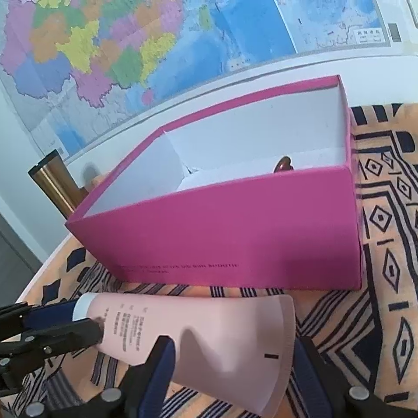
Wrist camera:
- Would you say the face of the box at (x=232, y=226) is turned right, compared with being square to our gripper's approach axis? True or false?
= false
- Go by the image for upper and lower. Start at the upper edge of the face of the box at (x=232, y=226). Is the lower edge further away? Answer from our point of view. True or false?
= true
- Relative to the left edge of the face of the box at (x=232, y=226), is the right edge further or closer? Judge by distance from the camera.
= closer
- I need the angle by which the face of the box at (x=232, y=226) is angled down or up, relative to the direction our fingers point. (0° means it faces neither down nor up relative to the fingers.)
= down by 41°
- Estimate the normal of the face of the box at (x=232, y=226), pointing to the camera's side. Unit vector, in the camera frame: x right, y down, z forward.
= (-0.36, 0.64, -0.68)
